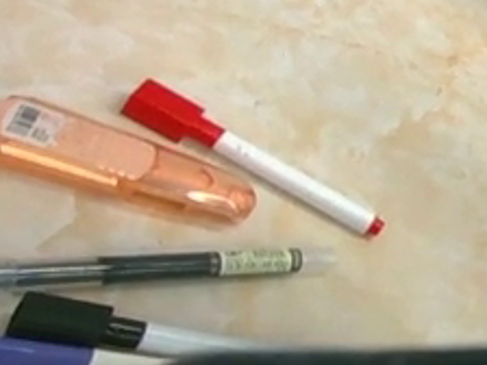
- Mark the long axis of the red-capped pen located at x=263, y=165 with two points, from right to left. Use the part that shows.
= x=381, y=231 and x=133, y=92
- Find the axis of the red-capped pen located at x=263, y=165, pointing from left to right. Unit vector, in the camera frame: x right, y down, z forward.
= x=0.84, y=0.55, z=0.01
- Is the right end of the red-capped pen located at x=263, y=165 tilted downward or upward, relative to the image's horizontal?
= Down
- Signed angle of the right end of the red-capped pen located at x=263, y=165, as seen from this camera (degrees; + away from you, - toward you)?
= 1
